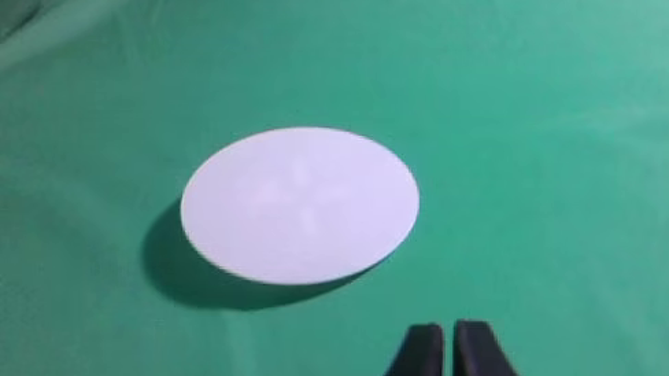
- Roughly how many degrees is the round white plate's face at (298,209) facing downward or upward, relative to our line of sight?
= 47° up
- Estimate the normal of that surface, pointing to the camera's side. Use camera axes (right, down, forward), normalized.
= [-0.05, -0.75, -0.66]
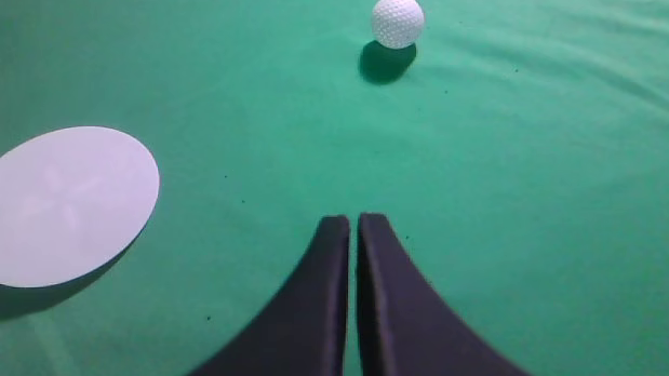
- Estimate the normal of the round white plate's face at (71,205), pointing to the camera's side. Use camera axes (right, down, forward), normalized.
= [-0.02, -0.53, -0.85]
